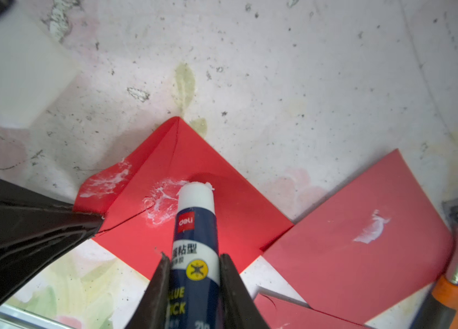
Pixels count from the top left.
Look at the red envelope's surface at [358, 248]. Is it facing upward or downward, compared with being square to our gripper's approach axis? Upward
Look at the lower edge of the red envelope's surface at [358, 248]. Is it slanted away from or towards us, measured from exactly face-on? Away from us
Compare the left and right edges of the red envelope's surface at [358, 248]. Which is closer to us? The left edge
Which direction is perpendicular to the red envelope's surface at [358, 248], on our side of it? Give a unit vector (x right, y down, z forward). x=0.16, y=0.26, z=-0.95
